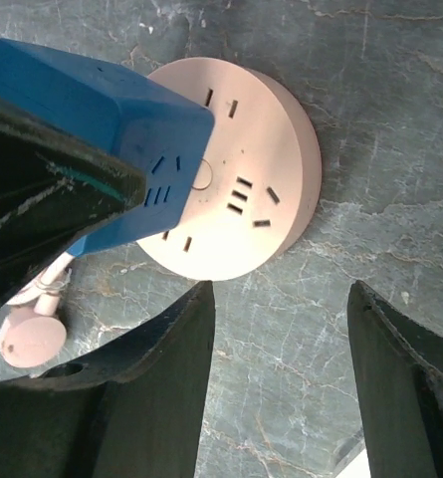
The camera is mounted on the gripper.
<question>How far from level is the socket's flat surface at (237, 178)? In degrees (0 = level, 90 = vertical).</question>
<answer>1 degree</answer>
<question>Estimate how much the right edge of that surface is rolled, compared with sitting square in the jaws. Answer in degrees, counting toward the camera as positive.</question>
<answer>19</answer>
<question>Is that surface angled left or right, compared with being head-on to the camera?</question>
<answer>left</answer>
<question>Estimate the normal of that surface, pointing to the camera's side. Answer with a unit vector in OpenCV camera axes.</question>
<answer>(-0.46, 0.19, -0.87)</answer>
